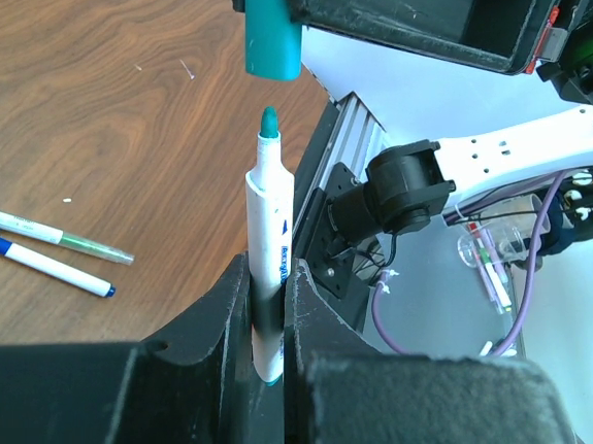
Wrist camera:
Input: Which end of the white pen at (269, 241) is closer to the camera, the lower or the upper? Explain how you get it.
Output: Ends: lower (268, 383); upper (271, 107)
Axis, upper to lower (right, down, forward): (-0.05, 0.80, 0.60)
Result: The upper end
